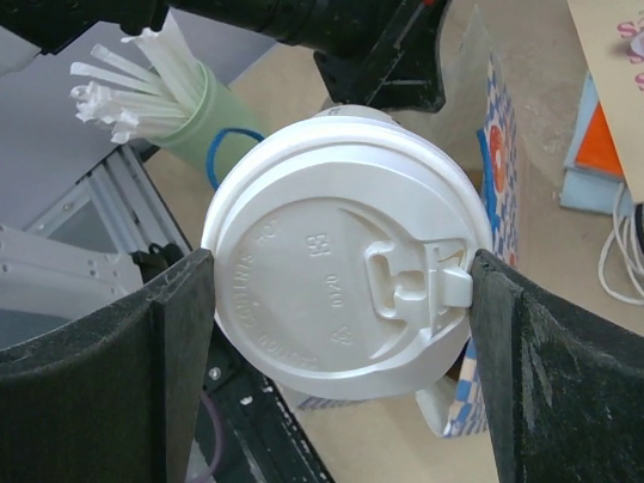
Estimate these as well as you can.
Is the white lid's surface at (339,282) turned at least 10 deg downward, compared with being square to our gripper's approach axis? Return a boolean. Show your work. Normal (right, down, forward): [-0.12, 0.39, -0.91]
Fingers: [0.03, -0.82, 0.57]
Result: False
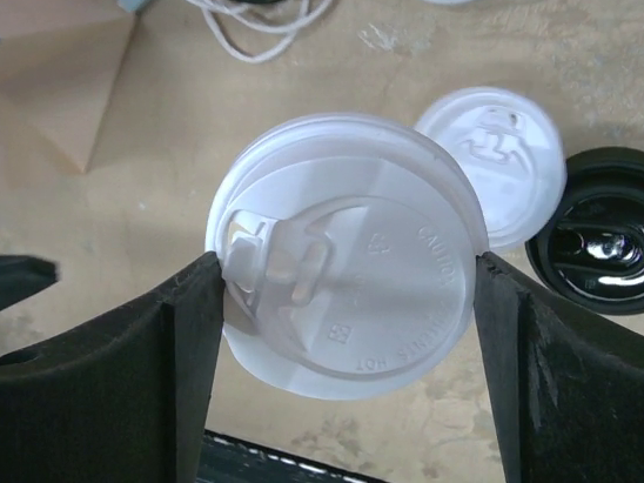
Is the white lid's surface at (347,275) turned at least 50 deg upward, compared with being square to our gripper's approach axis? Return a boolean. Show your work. Normal (right, down, forward): [-0.01, 0.40, -0.92]
Fingers: [0.04, -0.82, 0.57]
Result: False
